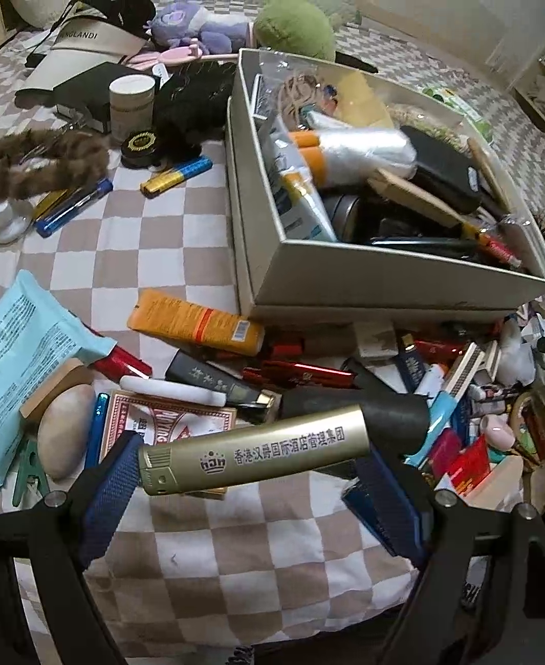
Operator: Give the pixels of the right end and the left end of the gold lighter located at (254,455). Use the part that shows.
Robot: (367,428) and (139,473)
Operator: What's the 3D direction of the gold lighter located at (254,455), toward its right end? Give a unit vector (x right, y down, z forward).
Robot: (0.97, -0.22, 0.04)
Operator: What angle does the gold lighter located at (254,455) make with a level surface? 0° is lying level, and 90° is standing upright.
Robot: 16°.
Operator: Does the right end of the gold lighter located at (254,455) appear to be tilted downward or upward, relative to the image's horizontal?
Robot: Upward.
